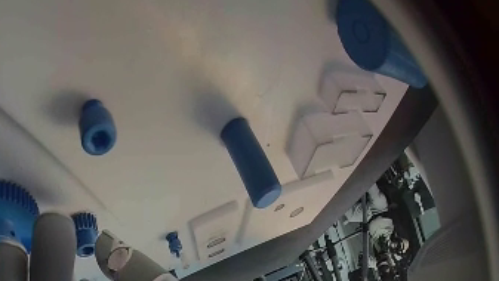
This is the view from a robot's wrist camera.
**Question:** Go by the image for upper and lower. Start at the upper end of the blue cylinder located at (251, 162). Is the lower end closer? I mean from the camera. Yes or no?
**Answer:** yes

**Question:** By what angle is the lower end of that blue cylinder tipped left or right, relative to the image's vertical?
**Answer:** 27° right

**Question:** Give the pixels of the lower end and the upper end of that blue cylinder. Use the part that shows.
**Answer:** (271, 204) and (229, 122)

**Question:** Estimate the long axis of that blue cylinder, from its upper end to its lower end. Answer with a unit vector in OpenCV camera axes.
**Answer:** [0.48, 0.72, -0.51]

